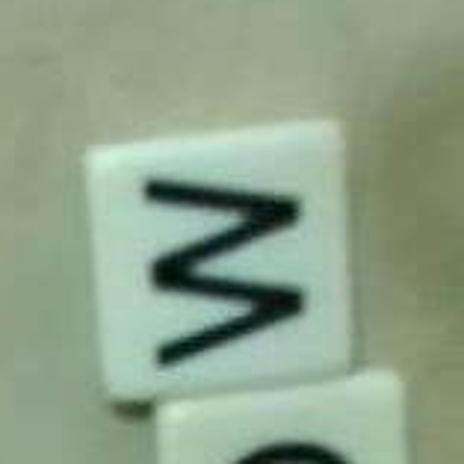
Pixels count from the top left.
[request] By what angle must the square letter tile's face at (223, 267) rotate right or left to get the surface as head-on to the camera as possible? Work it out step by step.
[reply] Normal (right, down, forward): [0.16, 0.13, -0.98]
Result: turn it 9° left
